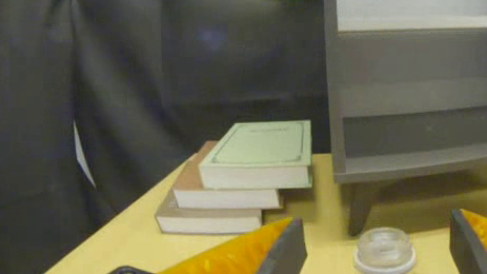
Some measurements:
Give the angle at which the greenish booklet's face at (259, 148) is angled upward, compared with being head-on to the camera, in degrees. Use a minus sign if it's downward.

69

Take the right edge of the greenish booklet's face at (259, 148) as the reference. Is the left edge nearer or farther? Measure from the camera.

farther

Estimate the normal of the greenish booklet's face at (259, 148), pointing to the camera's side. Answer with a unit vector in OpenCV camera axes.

(-0.12, -0.94, -0.32)

